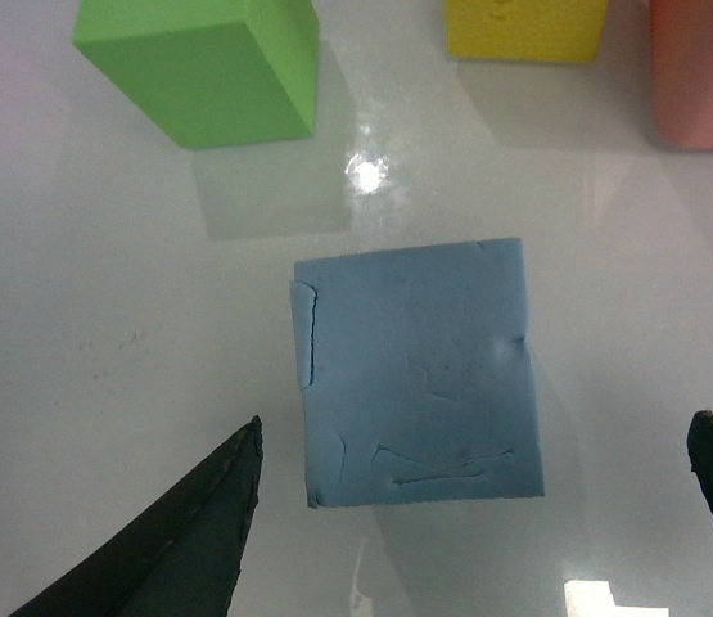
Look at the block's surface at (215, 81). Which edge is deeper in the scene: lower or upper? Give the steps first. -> Normal (right, down, forward): x=0.01, y=0.97, z=-0.25
Result: lower
